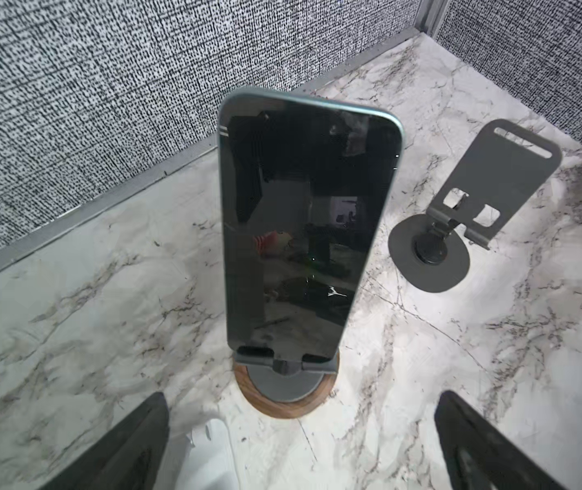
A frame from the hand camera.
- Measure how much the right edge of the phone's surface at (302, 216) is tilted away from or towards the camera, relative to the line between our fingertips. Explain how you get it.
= Normal (right, down, forward): [-0.06, 0.58, -0.81]
Line between the fingertips: [1.00, 0.00, -0.02]
Result: 2° towards the camera
